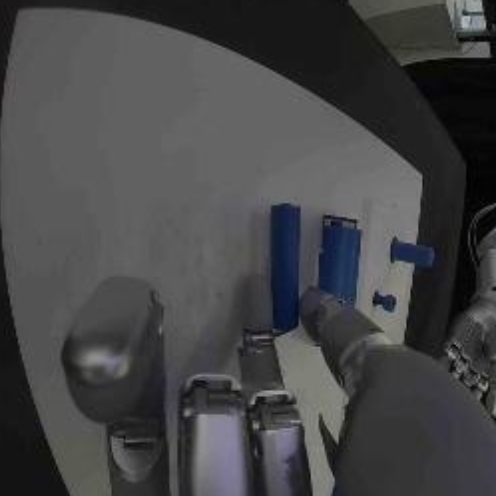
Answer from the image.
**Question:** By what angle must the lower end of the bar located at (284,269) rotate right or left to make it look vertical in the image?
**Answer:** 0 degrees.

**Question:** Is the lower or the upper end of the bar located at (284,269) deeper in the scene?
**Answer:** Lower.

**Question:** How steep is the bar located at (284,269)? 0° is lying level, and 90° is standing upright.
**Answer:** 0 degrees.

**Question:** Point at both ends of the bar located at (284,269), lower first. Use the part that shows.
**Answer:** (285,333) and (284,204)

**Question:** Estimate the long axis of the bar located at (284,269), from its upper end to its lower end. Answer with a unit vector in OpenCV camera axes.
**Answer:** x=0.04, y=1.00, z=0.07

